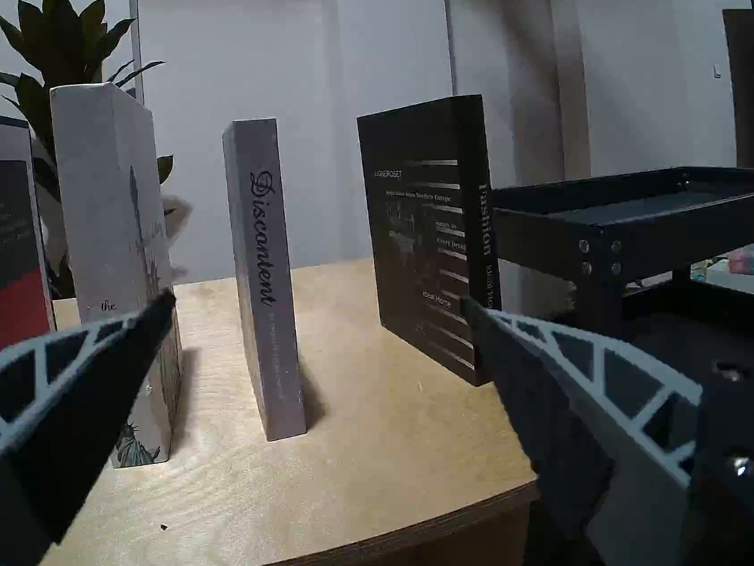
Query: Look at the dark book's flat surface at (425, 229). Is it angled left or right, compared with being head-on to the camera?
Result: left
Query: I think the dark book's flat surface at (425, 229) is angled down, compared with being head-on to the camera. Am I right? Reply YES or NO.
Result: YES
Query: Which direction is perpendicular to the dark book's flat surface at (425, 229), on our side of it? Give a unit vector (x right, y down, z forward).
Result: (-0.87, 0.24, -0.43)
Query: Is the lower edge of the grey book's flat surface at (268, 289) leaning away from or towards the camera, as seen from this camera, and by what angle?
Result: away by 17 degrees
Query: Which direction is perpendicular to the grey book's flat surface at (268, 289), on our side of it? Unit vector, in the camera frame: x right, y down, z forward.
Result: (0.33, 0.27, -0.91)
